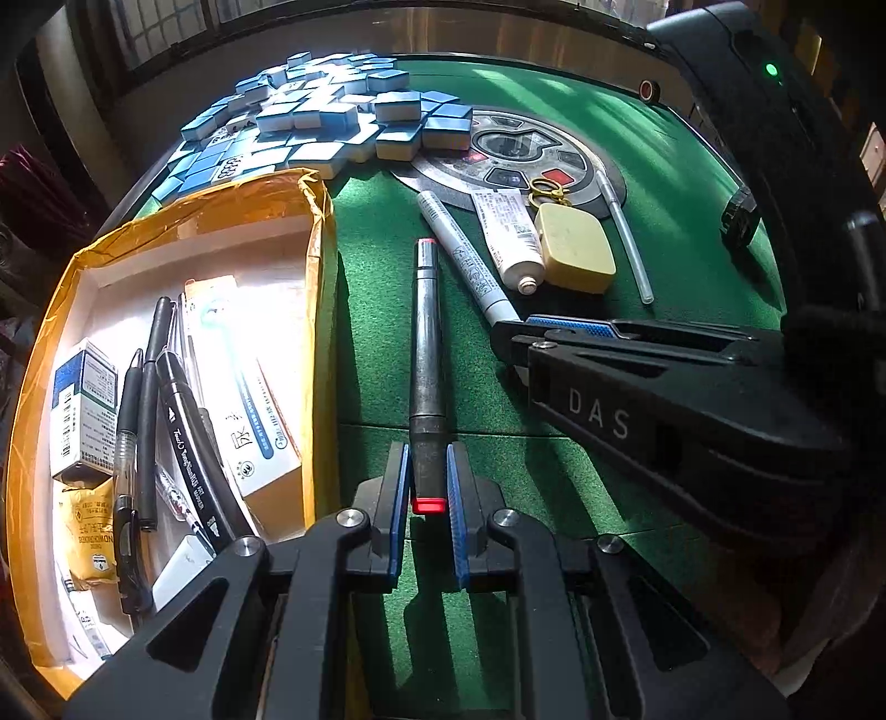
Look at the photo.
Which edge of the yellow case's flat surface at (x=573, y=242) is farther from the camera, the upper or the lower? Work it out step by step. Normal (right, down, forward): [0.06, -0.46, -0.89]
Result: The upper edge.
